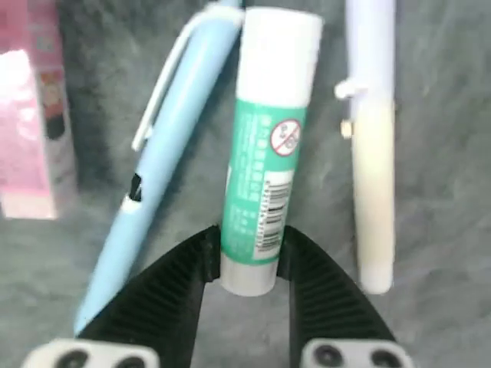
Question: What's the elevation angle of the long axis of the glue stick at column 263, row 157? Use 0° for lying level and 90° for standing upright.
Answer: 3 deg

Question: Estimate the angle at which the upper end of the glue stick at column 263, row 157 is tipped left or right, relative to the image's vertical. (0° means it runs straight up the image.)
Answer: 9 deg right

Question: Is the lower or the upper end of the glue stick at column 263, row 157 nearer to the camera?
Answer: upper

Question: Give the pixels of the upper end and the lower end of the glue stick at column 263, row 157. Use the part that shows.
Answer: column 285, row 9 and column 242, row 295

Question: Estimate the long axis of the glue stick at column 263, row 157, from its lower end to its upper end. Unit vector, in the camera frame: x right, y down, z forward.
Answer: (0.13, -0.93, -0.35)

